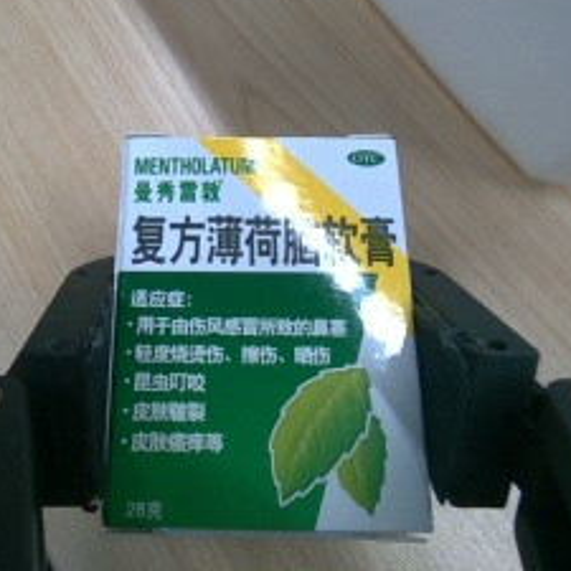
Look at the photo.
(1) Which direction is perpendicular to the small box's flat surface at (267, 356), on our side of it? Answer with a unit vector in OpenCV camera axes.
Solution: (0.12, -0.22, -0.97)
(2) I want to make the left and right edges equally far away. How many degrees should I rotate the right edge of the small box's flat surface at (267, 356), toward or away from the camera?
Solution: Turn it toward the camera by 5°.
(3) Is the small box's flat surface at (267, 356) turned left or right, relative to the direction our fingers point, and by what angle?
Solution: Left by 2°.
